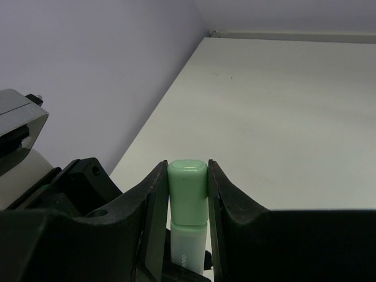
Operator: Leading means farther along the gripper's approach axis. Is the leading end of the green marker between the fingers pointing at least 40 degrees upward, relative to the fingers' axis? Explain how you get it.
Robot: Ends: upper (188, 160); lower (188, 274)
Axis, lower to upper (right, down, forward): (0.00, -0.90, -0.43)
Fingers: (0.02, -0.78, 0.63)
Result: Yes
